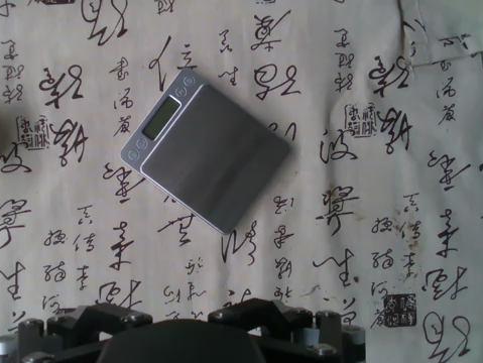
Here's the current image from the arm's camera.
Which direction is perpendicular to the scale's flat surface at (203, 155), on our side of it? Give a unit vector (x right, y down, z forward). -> x=0.14, y=0.02, z=-0.99
